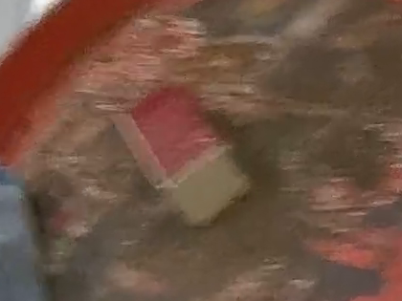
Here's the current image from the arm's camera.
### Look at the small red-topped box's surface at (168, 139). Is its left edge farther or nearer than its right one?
Farther.

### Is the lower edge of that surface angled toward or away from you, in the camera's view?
Toward.

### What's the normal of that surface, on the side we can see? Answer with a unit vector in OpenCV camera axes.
x=-0.44, y=-0.61, z=-0.65

